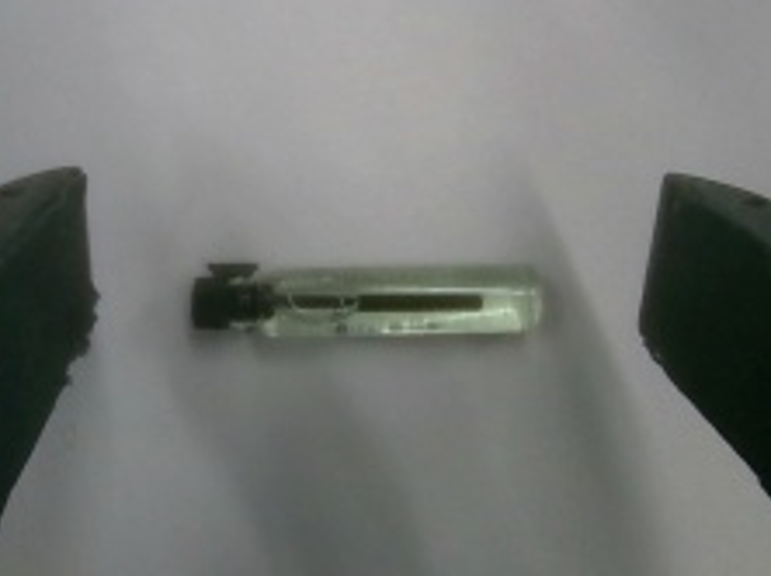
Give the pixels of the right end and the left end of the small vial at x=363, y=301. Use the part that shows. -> x=541, y=301 and x=192, y=301
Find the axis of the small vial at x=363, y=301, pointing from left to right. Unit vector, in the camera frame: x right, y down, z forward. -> (0.99, -0.01, 0.13)
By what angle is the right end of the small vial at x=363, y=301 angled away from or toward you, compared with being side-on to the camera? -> Away by 6°.
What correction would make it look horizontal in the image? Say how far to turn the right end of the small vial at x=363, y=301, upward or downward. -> 0°.
